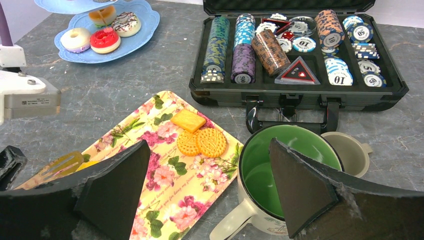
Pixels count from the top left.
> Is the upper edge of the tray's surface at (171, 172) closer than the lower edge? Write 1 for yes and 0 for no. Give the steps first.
Normal (right, down, forward): [-0.09, -0.55, -0.83]
Result: 0
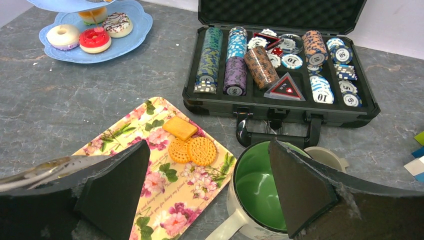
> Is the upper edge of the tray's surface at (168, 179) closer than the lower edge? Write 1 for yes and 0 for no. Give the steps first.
Normal (right, down, forward): [0.01, -0.55, -0.83]
Result: 0
